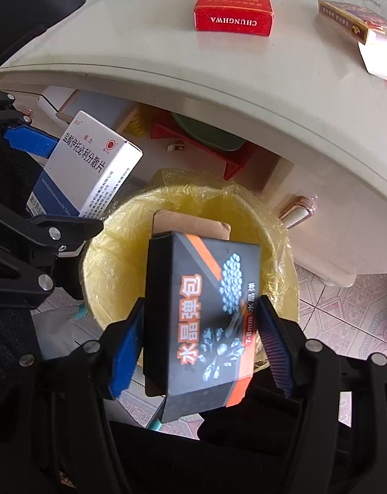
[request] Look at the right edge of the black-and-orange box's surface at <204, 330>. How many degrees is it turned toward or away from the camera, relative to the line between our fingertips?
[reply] away by 30°
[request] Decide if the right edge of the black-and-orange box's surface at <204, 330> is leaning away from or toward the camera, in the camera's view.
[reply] away
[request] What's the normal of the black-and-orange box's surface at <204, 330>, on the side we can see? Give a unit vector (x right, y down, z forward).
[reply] [0.46, -0.04, -0.89]
